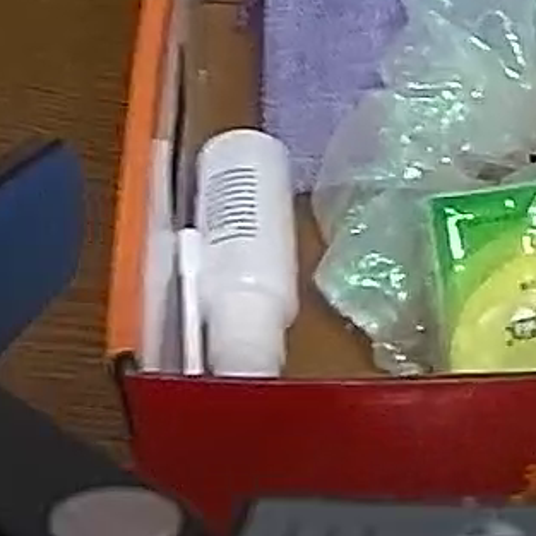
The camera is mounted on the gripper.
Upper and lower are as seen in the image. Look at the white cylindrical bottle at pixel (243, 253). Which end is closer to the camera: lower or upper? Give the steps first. Ends: upper (241, 129); lower (247, 377)
Axis, lower to upper (right, down, forward): [-0.02, -0.85, 0.53]
Result: the lower end
